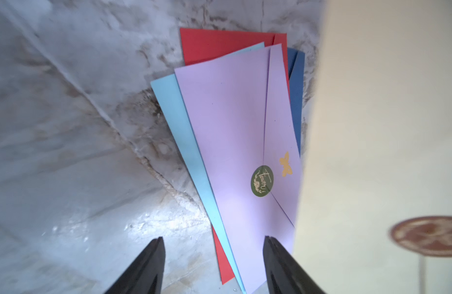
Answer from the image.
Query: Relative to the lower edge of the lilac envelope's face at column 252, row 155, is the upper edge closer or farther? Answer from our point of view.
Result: closer
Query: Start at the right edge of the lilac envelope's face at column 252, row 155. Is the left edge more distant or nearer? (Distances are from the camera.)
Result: nearer
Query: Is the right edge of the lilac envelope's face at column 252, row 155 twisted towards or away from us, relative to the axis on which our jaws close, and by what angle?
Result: away by 25 degrees
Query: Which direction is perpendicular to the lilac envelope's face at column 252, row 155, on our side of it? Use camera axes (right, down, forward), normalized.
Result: x=0.49, y=0.09, z=-0.87
